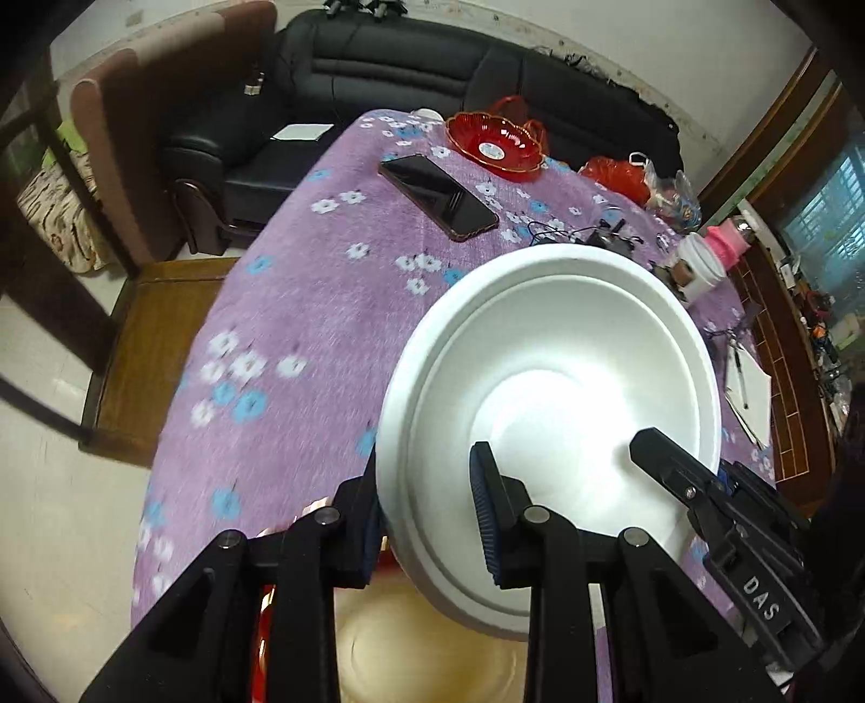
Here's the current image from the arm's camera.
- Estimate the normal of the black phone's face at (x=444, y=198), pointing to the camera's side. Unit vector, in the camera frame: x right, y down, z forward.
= (0.24, -0.41, -0.88)
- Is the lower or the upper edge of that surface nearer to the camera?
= Lower.
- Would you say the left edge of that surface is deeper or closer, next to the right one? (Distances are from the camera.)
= Closer.
